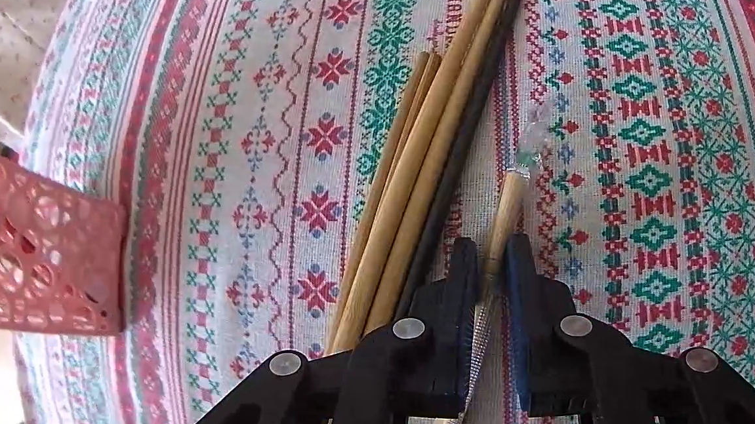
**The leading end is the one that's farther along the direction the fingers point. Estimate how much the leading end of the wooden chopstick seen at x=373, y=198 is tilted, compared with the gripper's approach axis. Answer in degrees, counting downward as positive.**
-57

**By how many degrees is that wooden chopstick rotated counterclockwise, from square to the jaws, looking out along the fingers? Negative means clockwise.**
-18

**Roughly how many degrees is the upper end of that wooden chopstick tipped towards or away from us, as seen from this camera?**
Away by 6°

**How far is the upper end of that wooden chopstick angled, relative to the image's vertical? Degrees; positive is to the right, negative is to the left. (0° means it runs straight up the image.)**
19

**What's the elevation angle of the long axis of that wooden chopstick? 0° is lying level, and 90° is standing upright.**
2°

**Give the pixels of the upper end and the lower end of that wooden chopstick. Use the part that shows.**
x=428, y=52 and x=329, y=345

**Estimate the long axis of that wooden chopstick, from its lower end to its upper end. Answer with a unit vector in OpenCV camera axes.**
(0.32, -0.94, 0.07)

